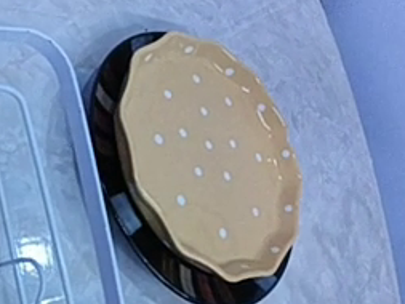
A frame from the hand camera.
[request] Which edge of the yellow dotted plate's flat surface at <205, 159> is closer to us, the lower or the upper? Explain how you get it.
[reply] Normal (right, down, forward): (0.71, -0.30, -0.64)
Result: Lower.
